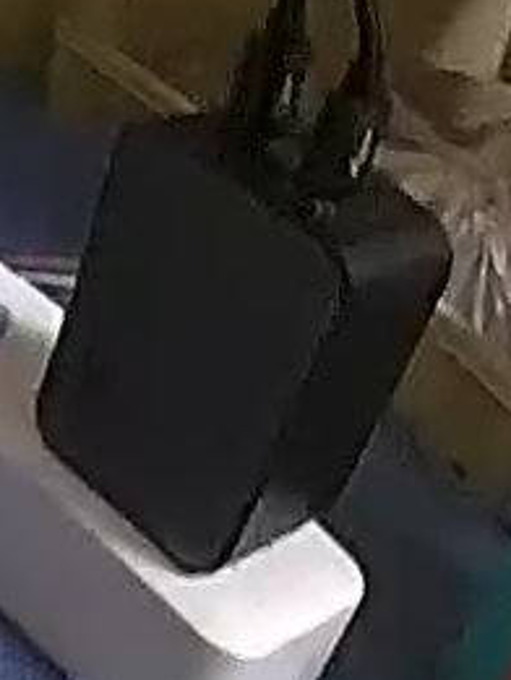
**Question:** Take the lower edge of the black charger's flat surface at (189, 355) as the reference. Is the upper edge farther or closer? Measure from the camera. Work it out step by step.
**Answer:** Normal (right, down, forward): [-0.50, 0.29, -0.82]
Result: closer

